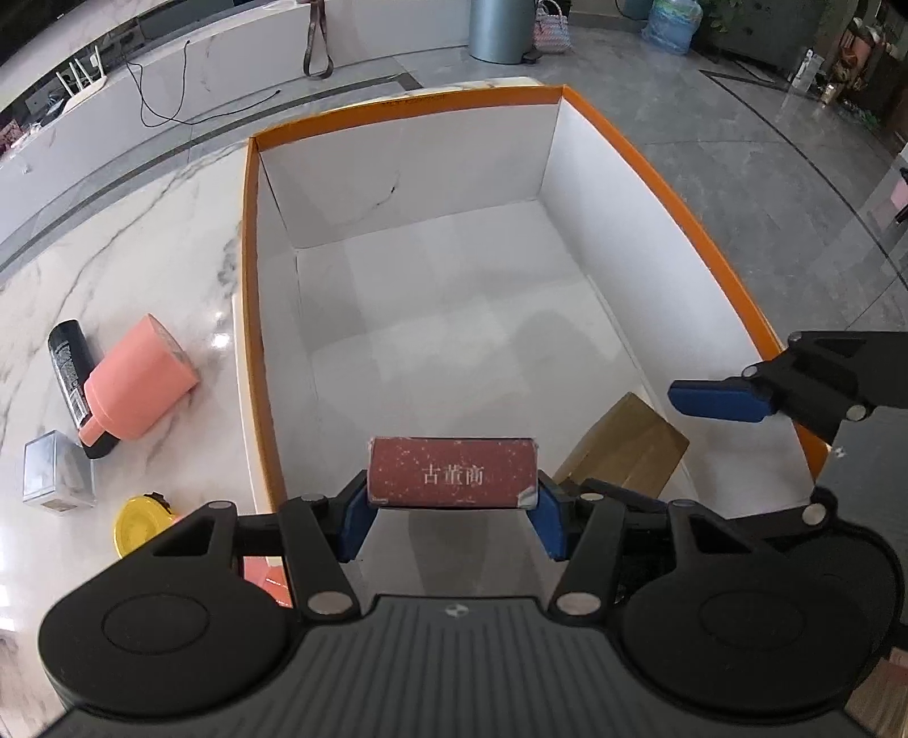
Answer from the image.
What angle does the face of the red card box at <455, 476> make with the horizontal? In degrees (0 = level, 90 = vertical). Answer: 1°
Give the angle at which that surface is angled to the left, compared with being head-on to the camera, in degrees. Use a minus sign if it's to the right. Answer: 0
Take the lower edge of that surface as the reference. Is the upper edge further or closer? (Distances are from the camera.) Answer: further
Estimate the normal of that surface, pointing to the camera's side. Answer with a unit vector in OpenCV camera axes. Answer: x=0.00, y=-0.45, z=-0.89
